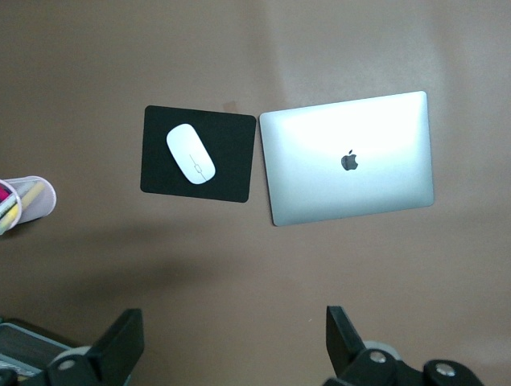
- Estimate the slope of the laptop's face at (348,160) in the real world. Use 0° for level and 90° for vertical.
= 1 degree
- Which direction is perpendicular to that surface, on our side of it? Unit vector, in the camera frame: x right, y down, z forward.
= x=-0.02, y=0.11, z=-0.99
